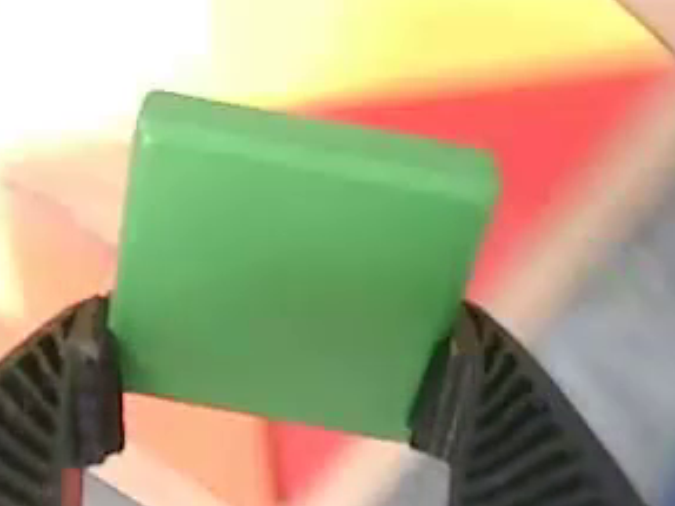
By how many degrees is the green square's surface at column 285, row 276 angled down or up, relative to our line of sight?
32° down

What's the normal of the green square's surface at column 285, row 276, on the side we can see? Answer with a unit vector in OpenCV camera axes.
x=-0.03, y=0.52, z=-0.86

